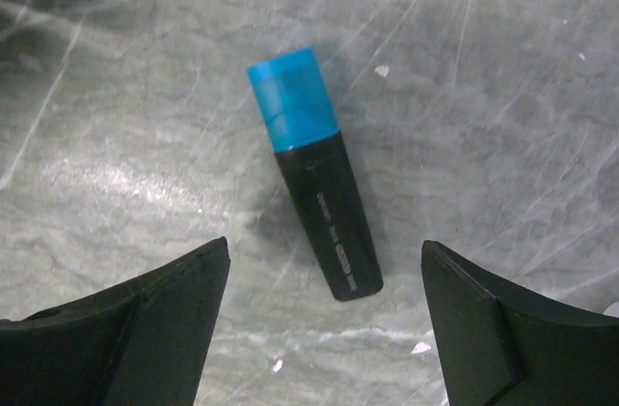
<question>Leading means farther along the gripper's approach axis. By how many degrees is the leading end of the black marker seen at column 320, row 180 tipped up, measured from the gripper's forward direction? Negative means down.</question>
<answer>61</answer>
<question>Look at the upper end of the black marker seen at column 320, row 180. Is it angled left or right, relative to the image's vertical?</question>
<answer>left</answer>
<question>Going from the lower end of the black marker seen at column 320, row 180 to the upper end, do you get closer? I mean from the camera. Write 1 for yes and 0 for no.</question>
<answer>1</answer>
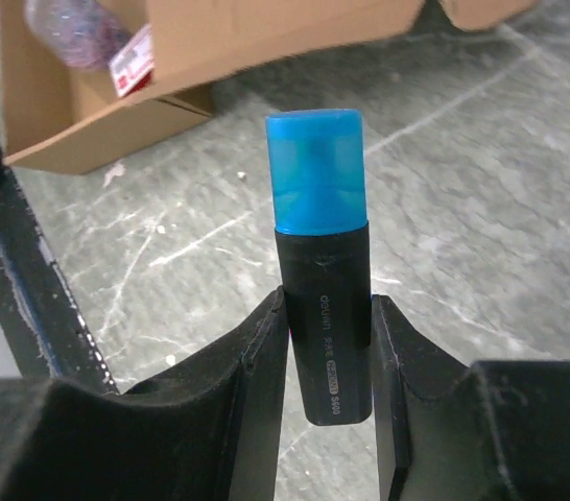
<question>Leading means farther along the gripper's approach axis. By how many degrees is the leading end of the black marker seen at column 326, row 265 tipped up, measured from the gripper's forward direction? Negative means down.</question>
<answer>62</answer>
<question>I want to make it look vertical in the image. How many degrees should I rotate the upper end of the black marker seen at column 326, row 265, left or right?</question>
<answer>turn it 3 degrees right</answer>
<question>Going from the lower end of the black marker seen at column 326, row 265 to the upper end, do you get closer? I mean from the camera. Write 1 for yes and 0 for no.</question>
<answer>1</answer>
